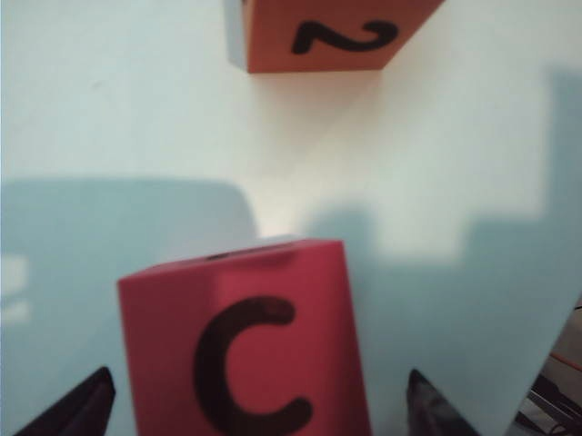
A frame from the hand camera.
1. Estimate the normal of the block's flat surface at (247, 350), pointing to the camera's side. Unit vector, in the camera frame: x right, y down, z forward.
[0.16, -0.04, -0.99]
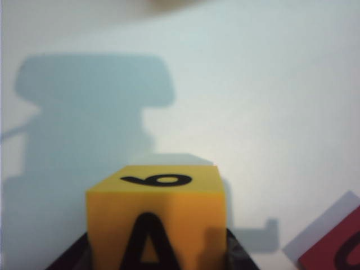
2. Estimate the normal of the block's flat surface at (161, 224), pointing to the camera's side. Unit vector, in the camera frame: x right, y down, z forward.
[0.01, 0.10, -0.99]
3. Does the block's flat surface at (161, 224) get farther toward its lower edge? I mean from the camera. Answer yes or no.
Yes.
